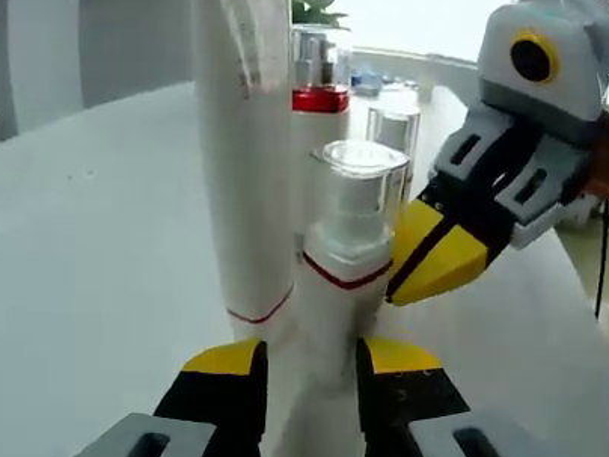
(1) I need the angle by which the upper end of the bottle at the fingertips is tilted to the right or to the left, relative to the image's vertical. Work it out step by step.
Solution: Ends: upper [364, 140]; lower [321, 389]
Result: to the right by 10 deg
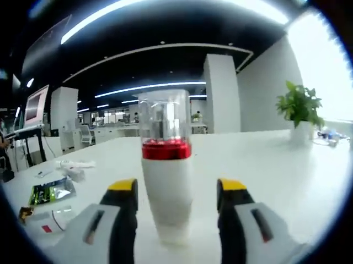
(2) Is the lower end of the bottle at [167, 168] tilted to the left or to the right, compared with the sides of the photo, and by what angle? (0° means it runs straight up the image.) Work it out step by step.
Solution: Ends: lower [174, 244]; upper [163, 90]
Result: to the right by 4 deg
